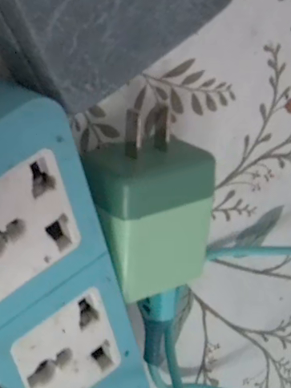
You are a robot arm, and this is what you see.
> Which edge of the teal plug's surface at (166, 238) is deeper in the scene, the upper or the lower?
the lower edge
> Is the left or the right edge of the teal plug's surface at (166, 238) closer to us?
the left edge
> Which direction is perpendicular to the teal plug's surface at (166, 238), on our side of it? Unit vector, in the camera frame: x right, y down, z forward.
x=0.66, y=0.38, z=-0.66
